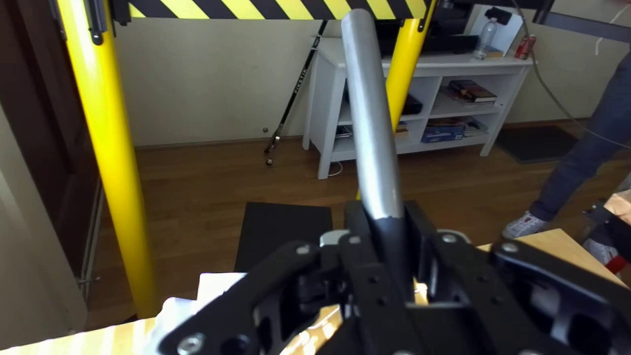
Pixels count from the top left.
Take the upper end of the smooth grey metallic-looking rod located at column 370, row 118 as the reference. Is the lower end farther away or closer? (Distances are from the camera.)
Closer
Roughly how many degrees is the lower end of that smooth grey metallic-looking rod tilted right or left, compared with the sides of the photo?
Right by 8°
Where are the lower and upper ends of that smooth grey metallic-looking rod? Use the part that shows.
column 384, row 219 and column 356, row 9
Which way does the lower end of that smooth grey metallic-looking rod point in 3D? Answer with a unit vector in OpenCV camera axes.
x=0.08, y=0.96, z=-0.28
